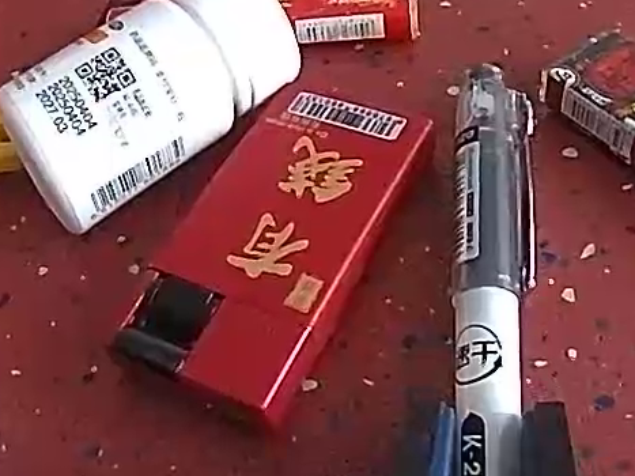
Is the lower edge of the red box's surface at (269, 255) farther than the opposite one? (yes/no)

no

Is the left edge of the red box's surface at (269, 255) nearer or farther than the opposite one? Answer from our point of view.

farther

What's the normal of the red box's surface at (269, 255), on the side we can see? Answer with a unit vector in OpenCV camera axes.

x=-0.14, y=-0.60, z=-0.78

